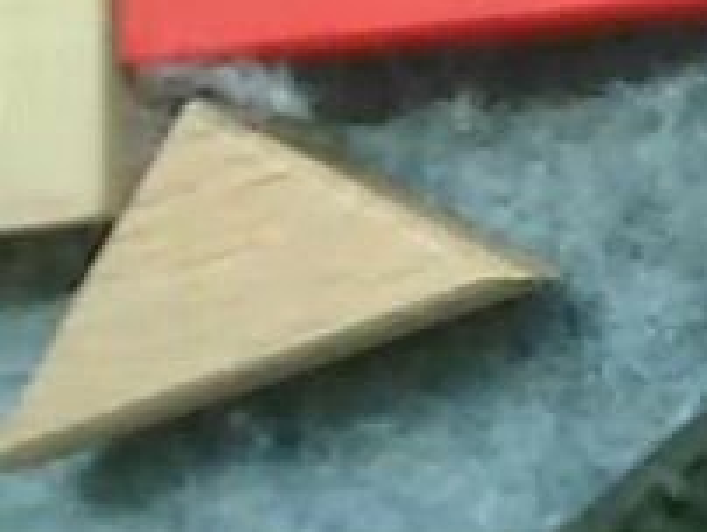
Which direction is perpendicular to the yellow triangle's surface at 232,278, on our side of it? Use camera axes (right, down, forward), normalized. (-0.49, -0.03, -0.87)
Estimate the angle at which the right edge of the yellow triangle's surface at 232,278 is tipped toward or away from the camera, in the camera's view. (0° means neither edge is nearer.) Toward by 33°.
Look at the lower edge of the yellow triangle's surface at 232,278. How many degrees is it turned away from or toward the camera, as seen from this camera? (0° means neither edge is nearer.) Toward by 2°.
